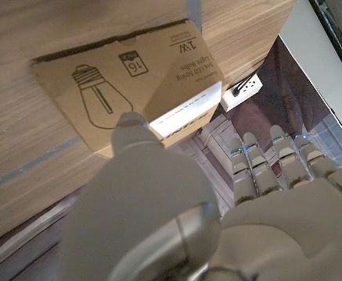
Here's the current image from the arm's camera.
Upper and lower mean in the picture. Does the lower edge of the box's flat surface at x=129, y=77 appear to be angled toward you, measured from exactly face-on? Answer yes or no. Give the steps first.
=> Normal (right, down, forward): x=0.03, y=-0.19, z=-0.98
Result: Yes.
